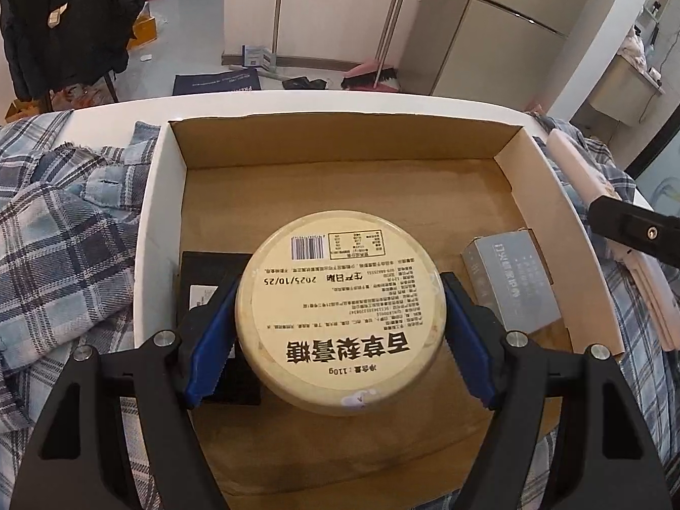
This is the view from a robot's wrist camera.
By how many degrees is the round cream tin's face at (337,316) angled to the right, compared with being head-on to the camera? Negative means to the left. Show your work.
Normal (right, down, forward): x=0.05, y=-0.42, z=-0.91
Result: 3
